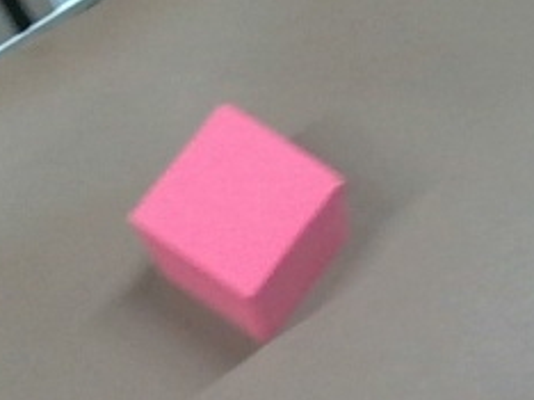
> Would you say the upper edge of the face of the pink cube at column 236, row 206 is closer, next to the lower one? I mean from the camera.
No.
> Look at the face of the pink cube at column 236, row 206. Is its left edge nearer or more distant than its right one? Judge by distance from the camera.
More distant.
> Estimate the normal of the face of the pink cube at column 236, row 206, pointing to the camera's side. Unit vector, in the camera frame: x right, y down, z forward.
[-0.10, -0.41, -0.91]
